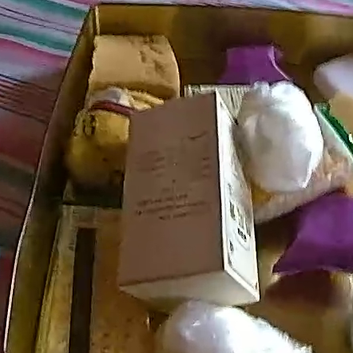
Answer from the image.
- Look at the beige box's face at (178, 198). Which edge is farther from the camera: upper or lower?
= The upper edge.
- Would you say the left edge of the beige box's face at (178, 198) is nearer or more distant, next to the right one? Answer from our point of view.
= More distant.
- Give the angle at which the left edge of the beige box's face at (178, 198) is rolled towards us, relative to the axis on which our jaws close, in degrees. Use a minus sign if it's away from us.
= -21
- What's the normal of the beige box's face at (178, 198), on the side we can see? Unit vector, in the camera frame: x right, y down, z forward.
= (-0.39, -0.46, -0.80)
